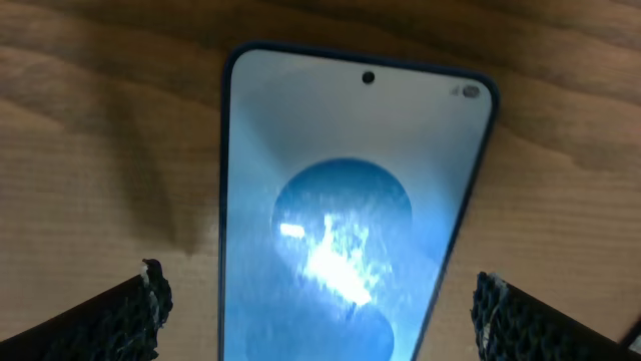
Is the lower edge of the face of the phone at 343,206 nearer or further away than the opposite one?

Further away

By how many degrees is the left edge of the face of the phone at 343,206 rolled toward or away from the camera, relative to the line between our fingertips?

Toward by 4 deg

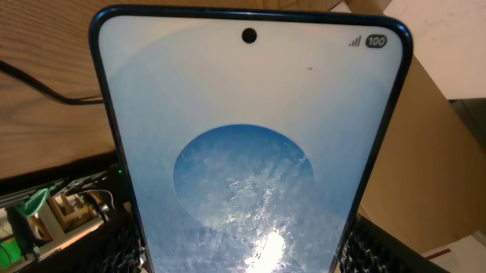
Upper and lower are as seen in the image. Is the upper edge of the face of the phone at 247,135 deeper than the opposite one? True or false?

False

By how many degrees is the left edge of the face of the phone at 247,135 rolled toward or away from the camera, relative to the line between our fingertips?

Away by 1 deg

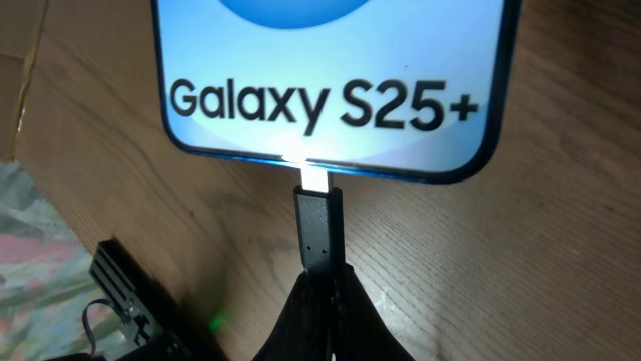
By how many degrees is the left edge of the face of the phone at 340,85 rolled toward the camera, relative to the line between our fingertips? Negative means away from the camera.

-19

